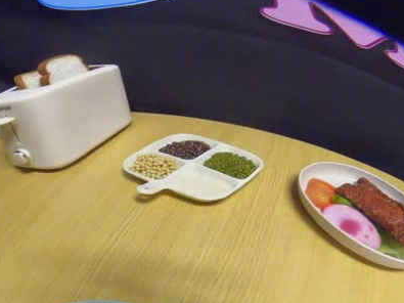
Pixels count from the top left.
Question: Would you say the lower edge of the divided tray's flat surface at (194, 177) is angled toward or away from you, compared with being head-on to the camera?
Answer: Toward.

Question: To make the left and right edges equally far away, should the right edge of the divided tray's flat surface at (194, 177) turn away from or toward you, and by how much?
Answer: Turn it 2 degrees toward me.

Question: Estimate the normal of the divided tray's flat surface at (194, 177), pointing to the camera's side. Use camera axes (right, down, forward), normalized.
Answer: x=0.03, y=-0.87, z=-0.49

